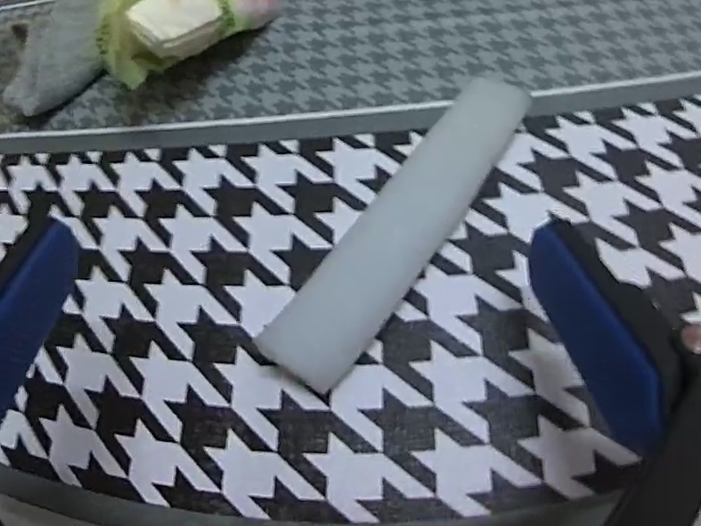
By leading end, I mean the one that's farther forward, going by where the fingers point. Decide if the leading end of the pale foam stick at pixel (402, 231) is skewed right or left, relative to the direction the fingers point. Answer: right
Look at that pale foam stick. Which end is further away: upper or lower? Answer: the upper end
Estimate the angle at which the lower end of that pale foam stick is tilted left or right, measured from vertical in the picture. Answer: left by 37 degrees
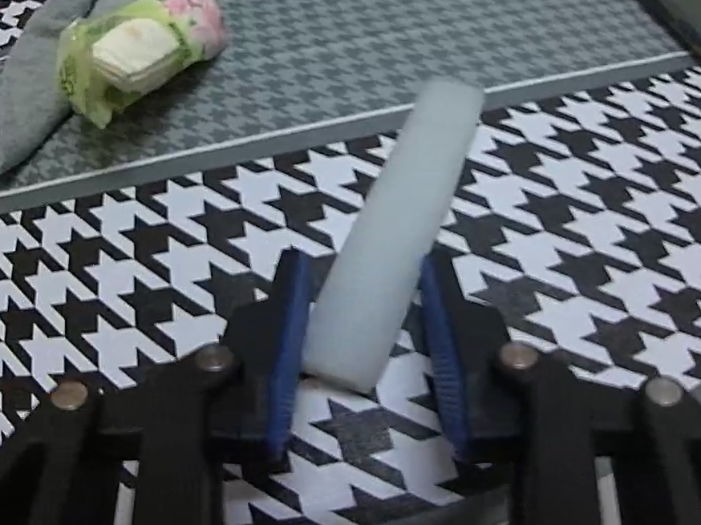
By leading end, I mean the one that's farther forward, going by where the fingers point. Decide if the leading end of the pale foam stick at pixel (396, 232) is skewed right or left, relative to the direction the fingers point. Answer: right
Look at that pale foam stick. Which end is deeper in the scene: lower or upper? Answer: the upper end
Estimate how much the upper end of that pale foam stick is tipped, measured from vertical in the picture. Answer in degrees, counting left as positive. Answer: -24
